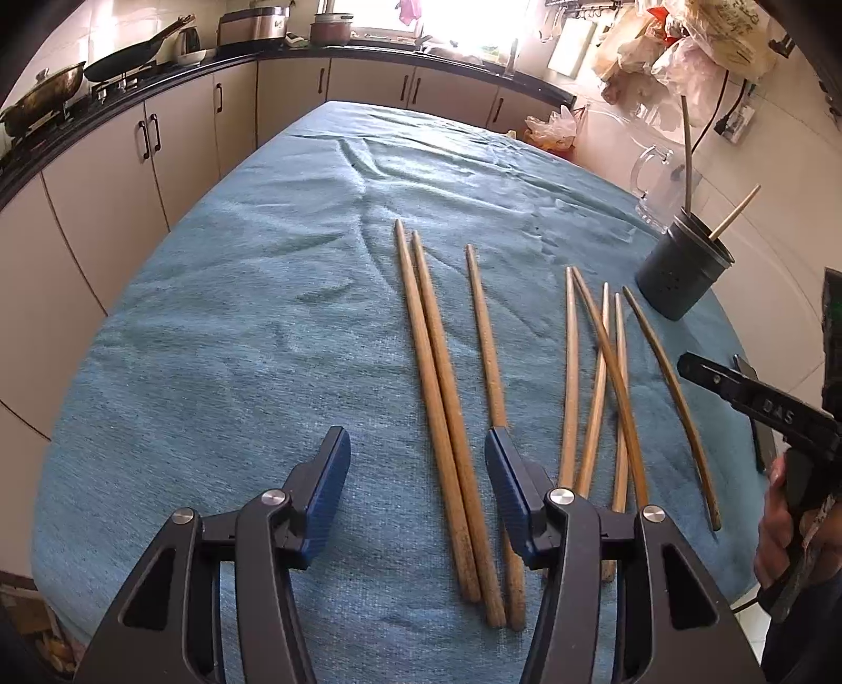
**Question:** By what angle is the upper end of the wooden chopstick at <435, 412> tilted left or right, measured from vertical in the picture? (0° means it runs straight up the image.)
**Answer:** Left by 11 degrees.

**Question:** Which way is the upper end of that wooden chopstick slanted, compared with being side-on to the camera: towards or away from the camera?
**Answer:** Away.

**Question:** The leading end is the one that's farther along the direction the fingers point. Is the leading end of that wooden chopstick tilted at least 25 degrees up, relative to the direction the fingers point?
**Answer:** Yes.

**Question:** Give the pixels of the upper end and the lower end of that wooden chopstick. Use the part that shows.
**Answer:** <397, 219> and <472, 602>

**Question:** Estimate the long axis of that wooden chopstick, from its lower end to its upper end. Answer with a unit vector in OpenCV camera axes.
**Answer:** (-0.16, -0.80, 0.58)

